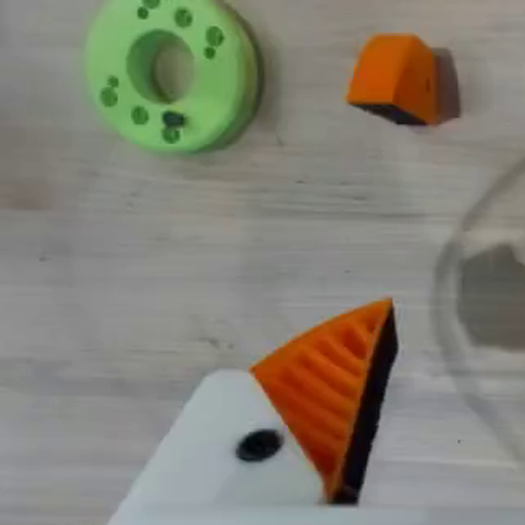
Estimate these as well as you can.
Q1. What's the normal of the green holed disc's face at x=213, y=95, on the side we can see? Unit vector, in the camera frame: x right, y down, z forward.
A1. x=-0.45, y=0.12, z=-0.89

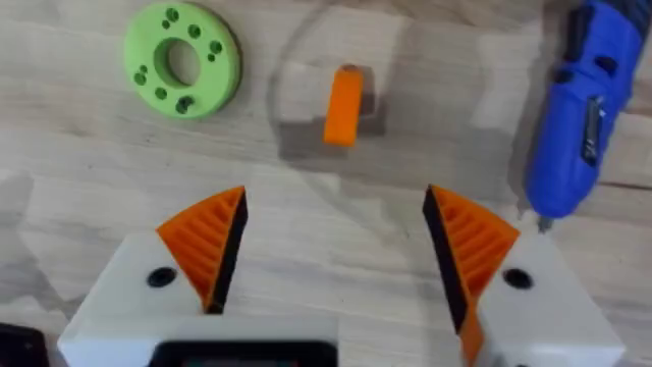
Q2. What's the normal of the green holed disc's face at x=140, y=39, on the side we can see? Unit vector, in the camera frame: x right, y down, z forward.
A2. x=-0.09, y=0.35, z=-0.93

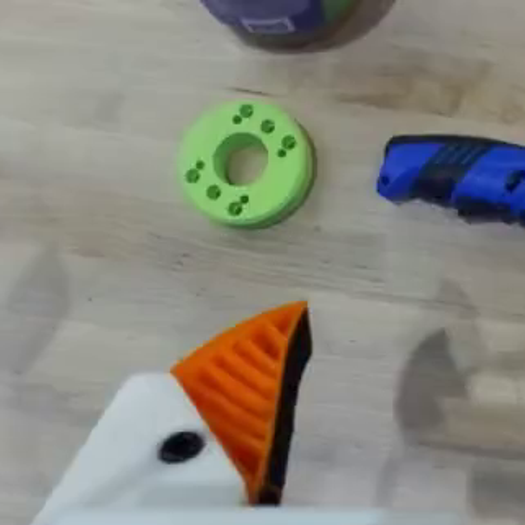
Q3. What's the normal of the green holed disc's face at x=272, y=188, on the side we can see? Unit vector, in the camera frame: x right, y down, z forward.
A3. x=-0.34, y=-0.17, z=-0.92

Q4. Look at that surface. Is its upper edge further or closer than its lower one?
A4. Further

